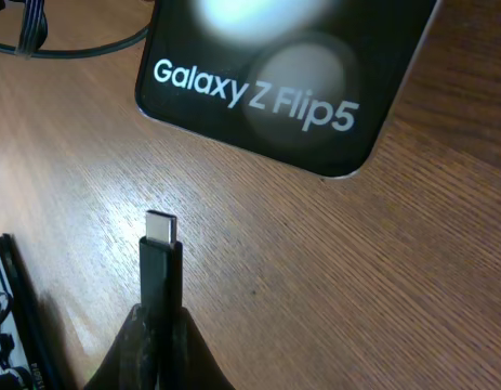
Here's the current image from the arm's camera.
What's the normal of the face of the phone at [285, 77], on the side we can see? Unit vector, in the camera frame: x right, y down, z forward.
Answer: x=-0.28, y=0.11, z=-0.95
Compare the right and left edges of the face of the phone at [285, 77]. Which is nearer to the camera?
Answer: the right edge
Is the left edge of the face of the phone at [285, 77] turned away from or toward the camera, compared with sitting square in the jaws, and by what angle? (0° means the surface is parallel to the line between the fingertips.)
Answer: away from the camera by 29°
